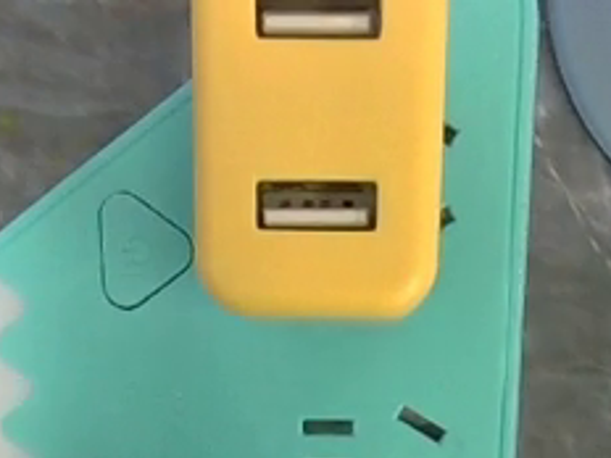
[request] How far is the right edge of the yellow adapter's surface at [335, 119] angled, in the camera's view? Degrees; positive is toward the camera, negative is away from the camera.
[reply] 3
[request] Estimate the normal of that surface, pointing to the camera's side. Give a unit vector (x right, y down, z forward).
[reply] (-0.07, -0.03, -1.00)
